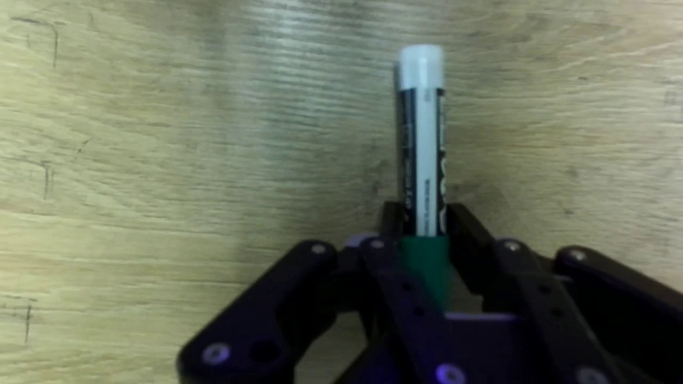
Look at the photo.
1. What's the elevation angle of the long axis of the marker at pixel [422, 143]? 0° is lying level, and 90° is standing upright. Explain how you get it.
Ends: upper [418, 45]; lower [426, 236]
Axis, lower to upper (right, down, forward): (-0.05, -1.00, -0.01)
Up: (0.02, 0.04, -1.00)
Result: 2°
